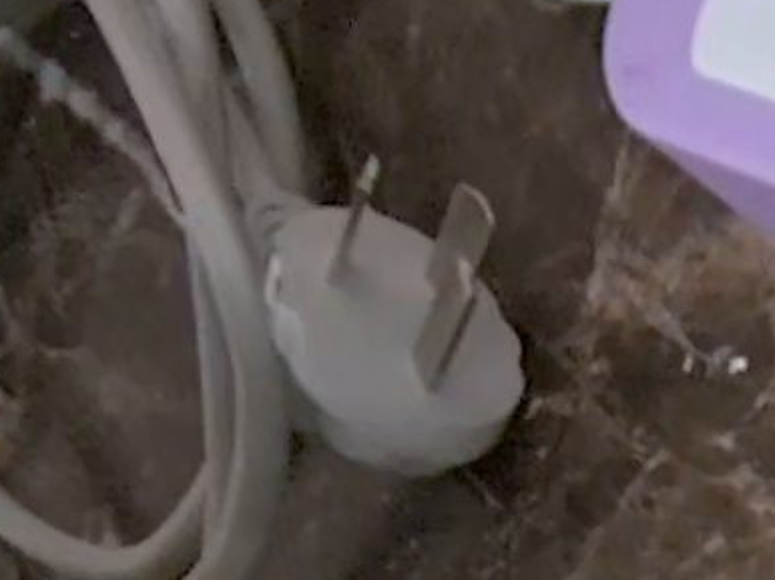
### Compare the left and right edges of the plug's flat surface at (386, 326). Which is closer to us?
left

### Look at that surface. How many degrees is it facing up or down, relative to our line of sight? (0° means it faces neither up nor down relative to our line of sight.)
up by 38 degrees

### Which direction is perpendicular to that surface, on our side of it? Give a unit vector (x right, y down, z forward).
(0.26, -0.61, -0.75)

